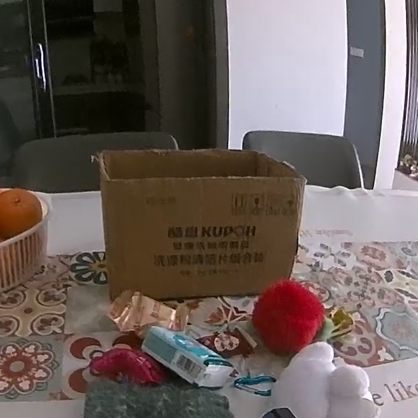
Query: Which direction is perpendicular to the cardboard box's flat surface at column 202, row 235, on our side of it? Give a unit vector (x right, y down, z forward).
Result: [0.25, 0.36, -0.90]
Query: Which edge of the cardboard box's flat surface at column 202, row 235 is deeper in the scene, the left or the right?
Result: right
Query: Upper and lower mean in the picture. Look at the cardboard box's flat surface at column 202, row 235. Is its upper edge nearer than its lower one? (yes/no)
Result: yes
